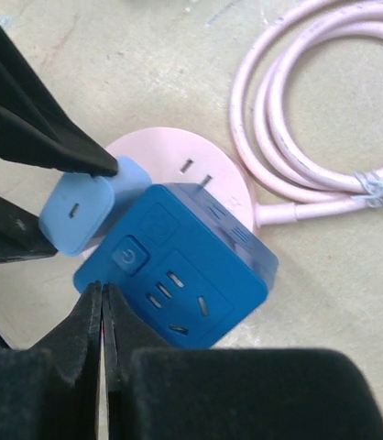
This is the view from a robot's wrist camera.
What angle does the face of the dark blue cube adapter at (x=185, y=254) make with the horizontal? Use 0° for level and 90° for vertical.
2 degrees
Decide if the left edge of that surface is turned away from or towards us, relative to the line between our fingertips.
Away
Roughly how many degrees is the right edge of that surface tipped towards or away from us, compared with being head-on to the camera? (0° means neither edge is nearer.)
Towards by 13 degrees
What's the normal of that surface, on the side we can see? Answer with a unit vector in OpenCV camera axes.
[-0.21, 0.03, -0.98]
